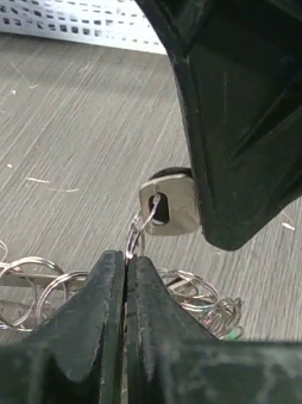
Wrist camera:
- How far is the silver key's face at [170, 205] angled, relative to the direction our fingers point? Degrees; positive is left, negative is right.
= 3
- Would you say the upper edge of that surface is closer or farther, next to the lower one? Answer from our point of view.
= Closer.
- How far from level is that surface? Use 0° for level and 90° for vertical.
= 80 degrees.
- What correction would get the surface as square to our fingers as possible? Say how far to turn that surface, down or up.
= Turn it down by 13 degrees.
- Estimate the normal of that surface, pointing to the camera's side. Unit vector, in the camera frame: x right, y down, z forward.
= x=-0.02, y=0.60, z=-0.80
